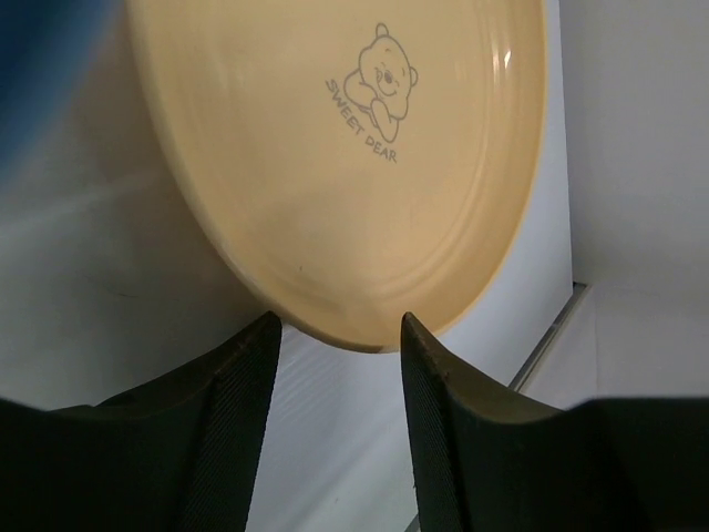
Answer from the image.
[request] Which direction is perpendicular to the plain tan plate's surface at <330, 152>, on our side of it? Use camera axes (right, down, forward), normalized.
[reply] (0.73, 0.10, -0.67)
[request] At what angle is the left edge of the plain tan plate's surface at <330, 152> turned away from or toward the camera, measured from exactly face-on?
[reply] 44° toward the camera
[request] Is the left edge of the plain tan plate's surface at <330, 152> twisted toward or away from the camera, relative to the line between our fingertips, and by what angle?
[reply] 47° toward the camera
